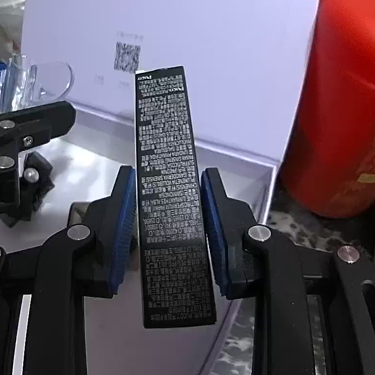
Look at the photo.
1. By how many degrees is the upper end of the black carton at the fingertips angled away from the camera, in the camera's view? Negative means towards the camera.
25
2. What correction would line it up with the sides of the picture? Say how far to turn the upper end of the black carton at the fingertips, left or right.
Turn it 4° right
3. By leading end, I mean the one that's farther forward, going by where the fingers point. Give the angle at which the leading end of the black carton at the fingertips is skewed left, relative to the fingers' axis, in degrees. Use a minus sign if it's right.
5
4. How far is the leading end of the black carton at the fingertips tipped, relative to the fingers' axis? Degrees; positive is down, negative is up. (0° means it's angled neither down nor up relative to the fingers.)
-35
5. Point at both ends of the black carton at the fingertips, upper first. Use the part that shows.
(x=159, y=67) and (x=178, y=328)
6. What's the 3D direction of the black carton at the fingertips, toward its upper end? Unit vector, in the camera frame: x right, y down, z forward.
x=-0.10, y=-0.92, z=0.38
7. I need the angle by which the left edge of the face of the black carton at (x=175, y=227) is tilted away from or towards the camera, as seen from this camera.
8° away from the camera
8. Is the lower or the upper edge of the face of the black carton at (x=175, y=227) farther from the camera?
The upper edge
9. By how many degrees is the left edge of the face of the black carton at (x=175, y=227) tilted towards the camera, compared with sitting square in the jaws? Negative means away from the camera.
-9
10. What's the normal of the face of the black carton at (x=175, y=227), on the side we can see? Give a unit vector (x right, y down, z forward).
x=-0.10, y=-0.36, z=-0.93
